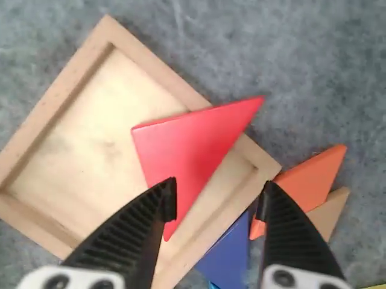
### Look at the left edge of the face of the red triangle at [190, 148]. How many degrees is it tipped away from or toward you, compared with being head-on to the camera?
0°

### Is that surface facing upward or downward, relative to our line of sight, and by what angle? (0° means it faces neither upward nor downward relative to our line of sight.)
14° down

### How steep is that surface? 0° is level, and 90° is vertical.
2°

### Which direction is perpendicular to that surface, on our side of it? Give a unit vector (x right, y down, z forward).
x=0.02, y=0.23, z=-0.97

